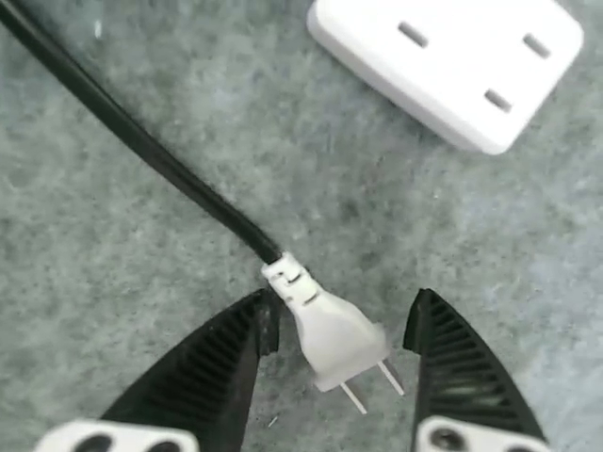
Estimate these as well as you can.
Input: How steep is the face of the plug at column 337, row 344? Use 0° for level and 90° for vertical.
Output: 12 deg
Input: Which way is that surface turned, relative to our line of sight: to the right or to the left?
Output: To the right
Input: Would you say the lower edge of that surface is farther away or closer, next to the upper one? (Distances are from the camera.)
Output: Farther away
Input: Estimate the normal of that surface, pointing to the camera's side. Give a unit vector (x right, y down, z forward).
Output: (0.12, 0.30, -0.95)
